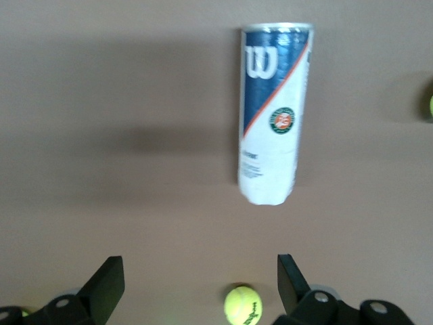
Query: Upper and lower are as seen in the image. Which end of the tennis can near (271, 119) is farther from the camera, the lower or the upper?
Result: Lower
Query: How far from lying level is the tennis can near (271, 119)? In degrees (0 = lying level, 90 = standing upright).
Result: 1°
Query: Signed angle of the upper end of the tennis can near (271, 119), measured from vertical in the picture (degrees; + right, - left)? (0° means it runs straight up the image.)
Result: 5
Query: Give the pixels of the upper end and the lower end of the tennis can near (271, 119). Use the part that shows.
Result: (278, 23) and (263, 205)
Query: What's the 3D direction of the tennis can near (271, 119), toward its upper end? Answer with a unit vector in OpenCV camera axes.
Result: (-0.01, -0.89, -0.45)
